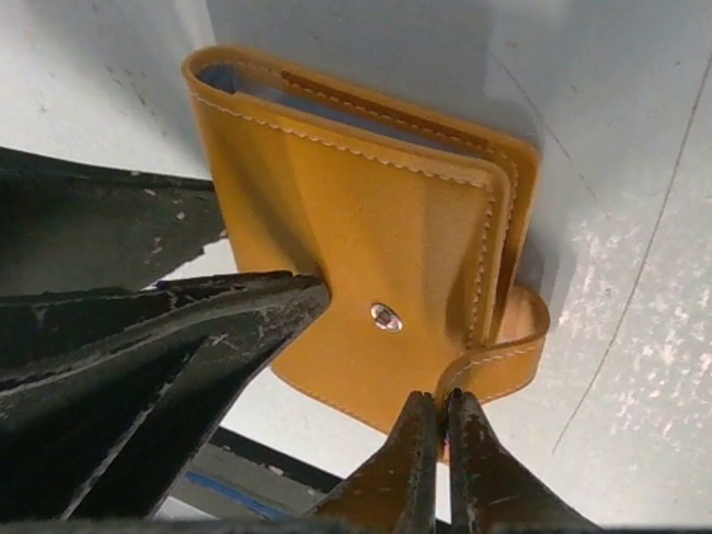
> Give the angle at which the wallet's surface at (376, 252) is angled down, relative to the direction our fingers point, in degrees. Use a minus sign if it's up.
-3
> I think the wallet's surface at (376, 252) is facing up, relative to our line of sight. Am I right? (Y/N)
N
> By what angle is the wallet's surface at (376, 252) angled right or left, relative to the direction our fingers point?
25 degrees left.
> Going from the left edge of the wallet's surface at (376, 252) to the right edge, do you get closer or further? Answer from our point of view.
Closer.
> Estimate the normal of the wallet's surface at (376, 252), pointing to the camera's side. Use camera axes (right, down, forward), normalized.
[-0.50, 0.62, -0.61]
